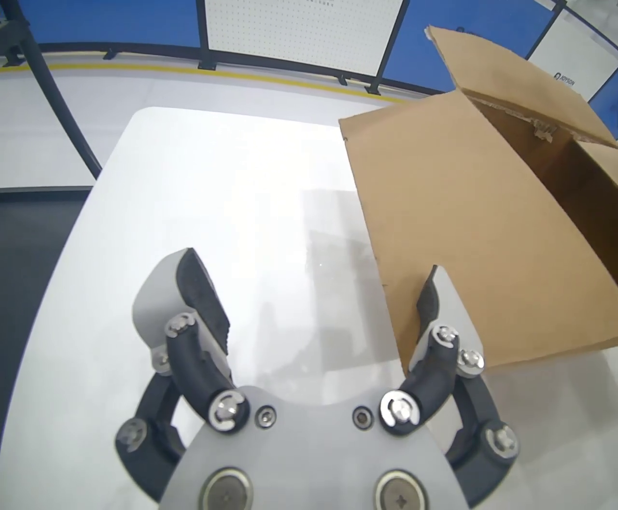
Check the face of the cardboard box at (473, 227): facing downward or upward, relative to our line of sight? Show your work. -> Normal (right, down, forward): [-0.26, -0.45, -0.86]
Result: upward
